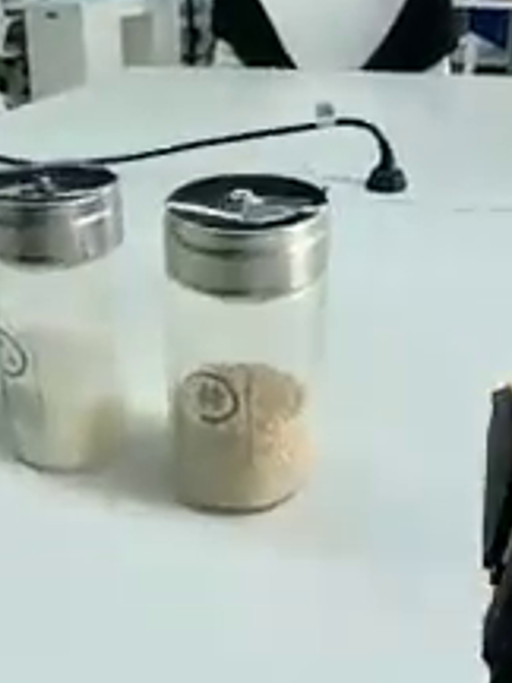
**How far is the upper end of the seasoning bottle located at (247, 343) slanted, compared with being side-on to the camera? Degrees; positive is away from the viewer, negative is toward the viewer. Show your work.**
Ends: upper (249, 175); lower (239, 510)
Axis, lower to upper (right, down, forward): (0.02, -0.88, -0.48)
Result: -31

